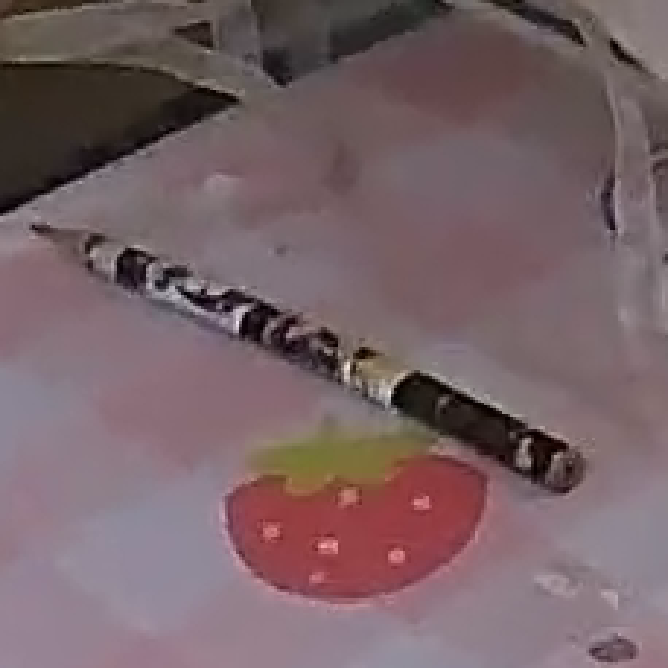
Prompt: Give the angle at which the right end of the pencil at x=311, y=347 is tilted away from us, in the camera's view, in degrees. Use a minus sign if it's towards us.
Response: -45

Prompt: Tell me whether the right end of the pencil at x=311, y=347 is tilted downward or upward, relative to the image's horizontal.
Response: down

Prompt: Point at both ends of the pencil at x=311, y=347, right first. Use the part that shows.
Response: x=582, y=480 and x=33, y=229

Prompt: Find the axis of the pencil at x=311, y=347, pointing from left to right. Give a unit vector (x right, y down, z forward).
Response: x=0.67, y=0.29, z=-0.69

